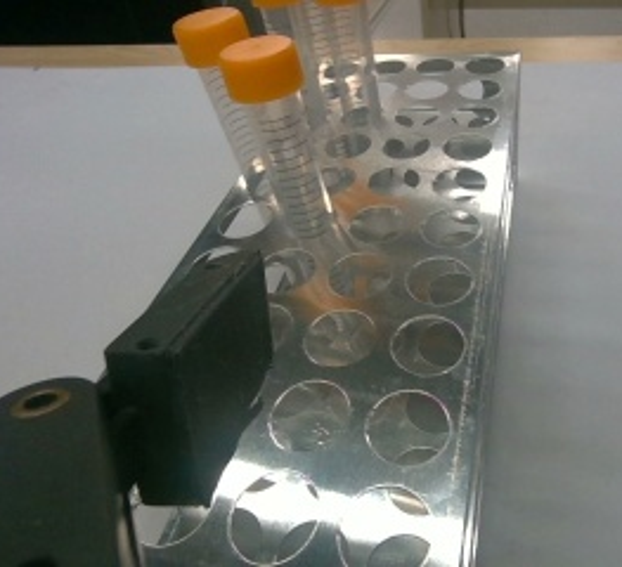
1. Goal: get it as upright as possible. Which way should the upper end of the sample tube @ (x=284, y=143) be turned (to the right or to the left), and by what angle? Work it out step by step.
Ends: upper (x=250, y=39); lower (x=315, y=236)
Axis, lower to upper (right, down, forward): (-0.25, -0.68, -0.69)
Up: (-0.23, -0.68, -0.69)
Result: Turn it right by 1°.
